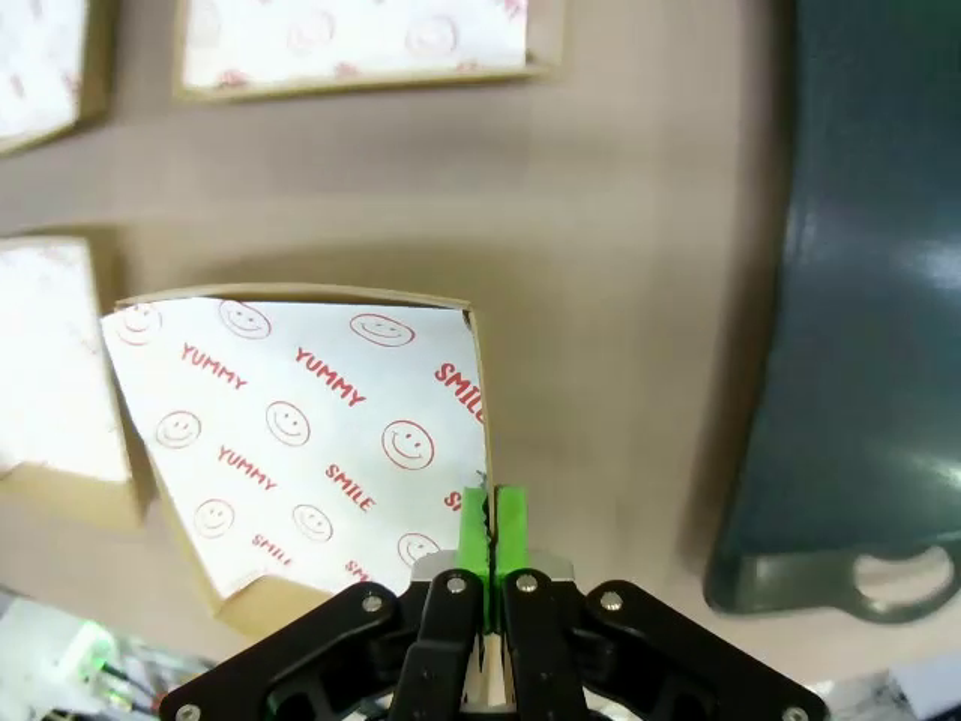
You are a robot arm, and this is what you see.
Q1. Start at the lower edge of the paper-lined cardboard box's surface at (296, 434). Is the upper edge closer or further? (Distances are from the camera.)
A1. Closer

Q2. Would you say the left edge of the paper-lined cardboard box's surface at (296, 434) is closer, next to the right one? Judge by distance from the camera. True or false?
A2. False

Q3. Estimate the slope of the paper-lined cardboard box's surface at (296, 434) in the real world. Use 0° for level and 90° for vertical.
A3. 5°

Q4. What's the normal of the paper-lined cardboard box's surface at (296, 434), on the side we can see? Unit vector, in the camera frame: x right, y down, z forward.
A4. [-0.14, 0.39, -0.91]

